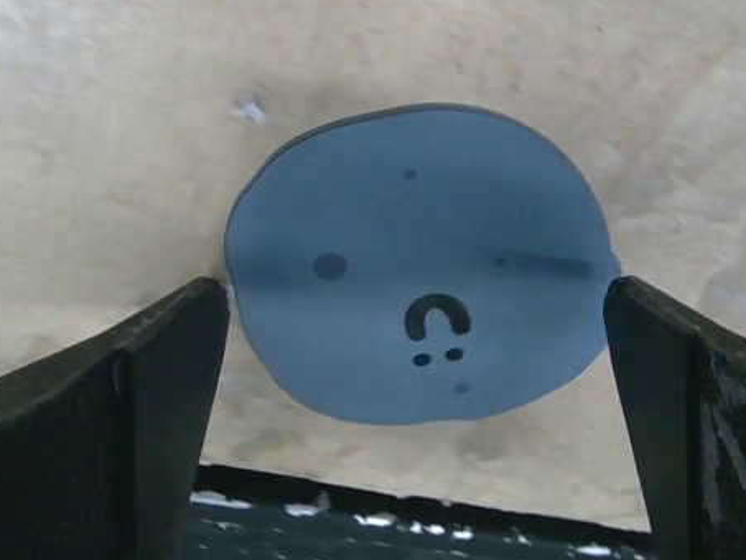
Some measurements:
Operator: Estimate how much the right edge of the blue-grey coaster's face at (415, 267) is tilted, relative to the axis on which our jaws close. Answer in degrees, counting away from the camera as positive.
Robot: 7
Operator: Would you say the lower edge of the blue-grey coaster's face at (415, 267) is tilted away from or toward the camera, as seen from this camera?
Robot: away
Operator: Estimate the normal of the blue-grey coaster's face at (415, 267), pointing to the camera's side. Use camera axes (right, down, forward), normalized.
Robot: (0.05, 0.57, -0.82)
